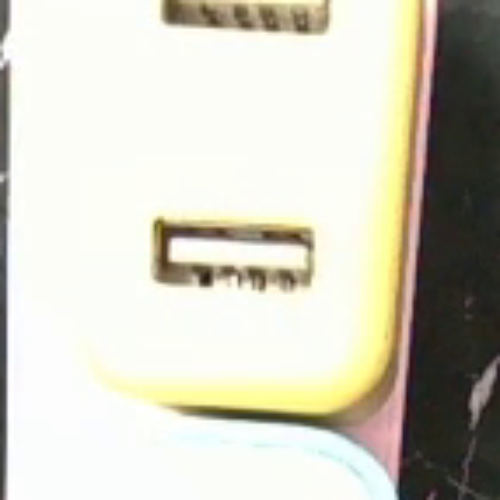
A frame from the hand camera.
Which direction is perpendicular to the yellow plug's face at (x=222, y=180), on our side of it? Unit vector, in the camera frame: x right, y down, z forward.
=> x=-0.01, y=-0.11, z=-0.99
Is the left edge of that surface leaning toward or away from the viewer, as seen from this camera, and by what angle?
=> Away by 2 deg.
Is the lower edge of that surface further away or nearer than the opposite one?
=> Nearer.
